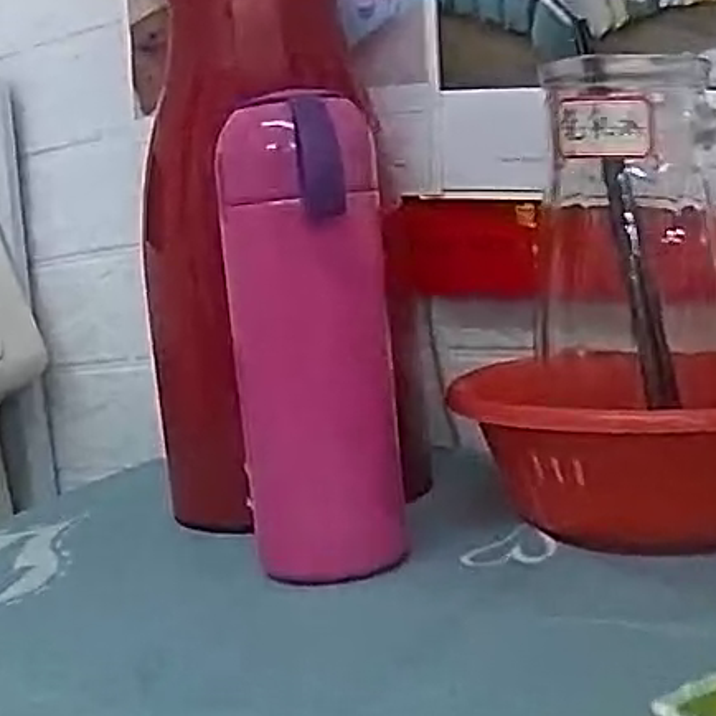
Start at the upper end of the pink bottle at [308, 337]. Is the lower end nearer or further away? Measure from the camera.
Further away.
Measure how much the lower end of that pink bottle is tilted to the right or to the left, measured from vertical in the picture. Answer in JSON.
{"direction": "right", "degrees": 5}
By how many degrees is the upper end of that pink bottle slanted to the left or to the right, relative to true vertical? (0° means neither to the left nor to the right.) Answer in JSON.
{"direction": "right", "degrees": 2}
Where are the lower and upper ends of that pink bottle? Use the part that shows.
[331, 582] and [290, 93]
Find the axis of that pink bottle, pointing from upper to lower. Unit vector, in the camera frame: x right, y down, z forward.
[0.08, 0.98, 0.17]
